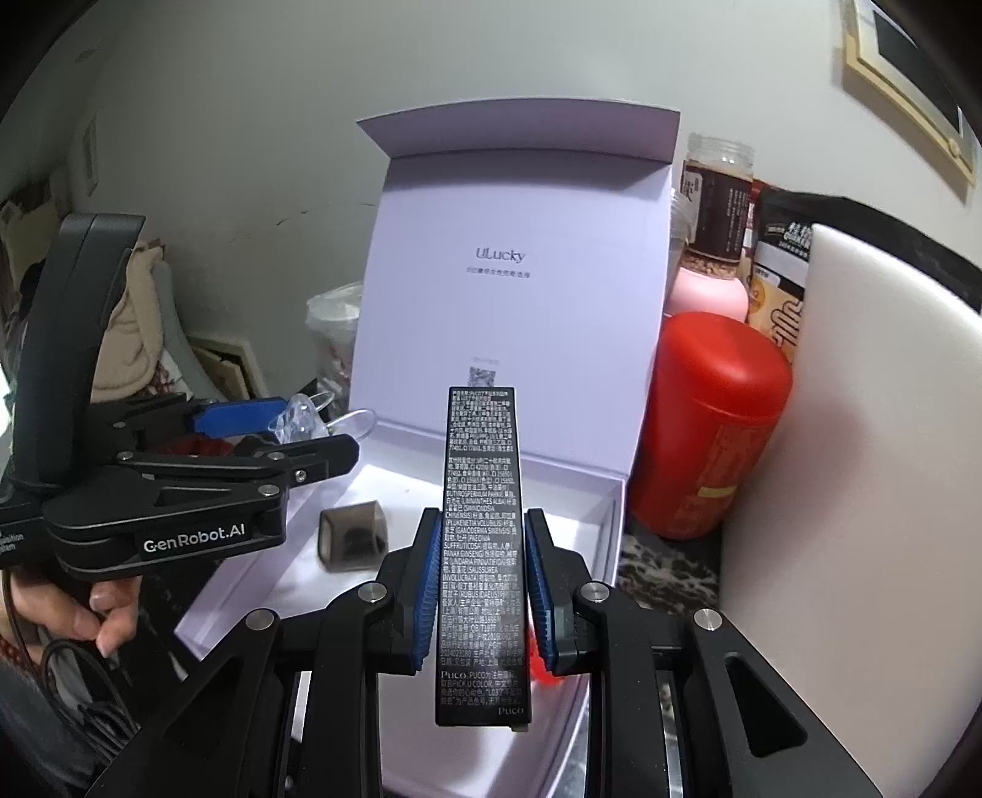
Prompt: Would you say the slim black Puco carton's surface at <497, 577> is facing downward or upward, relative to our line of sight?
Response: up

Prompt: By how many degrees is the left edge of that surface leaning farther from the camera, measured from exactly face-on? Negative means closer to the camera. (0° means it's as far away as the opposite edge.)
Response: 0

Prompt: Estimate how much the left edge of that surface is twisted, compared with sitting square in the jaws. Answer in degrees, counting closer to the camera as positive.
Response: -2

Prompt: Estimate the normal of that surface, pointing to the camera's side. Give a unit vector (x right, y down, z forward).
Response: (-0.02, -0.67, -0.75)

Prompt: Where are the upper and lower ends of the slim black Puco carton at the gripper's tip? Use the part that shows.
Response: <485, 386> and <481, 727>

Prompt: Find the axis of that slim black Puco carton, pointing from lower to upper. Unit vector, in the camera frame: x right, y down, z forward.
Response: (0.00, -0.74, 0.67)

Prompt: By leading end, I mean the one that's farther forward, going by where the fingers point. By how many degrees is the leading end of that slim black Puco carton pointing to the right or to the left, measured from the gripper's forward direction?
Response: right by 1 degree

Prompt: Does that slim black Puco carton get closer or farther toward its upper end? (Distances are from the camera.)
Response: farther

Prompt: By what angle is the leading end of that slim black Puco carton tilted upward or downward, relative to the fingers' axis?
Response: up by 36 degrees

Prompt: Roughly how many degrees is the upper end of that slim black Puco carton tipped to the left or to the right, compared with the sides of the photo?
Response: right by 1 degree

